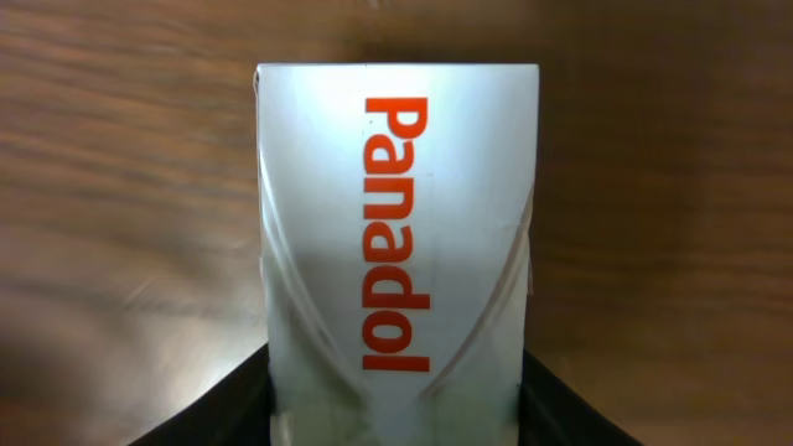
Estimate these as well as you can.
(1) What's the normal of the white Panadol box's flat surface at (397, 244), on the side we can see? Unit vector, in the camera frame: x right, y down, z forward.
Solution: [-0.06, 0.09, -0.99]
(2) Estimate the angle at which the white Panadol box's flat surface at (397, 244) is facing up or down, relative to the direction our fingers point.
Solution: up by 20 deg
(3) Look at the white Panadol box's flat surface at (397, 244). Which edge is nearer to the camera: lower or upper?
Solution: upper
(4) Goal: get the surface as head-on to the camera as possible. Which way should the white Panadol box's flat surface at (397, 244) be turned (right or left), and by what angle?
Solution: turn it right by 3 deg
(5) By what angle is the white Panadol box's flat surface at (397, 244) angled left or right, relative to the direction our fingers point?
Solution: left by 4 deg
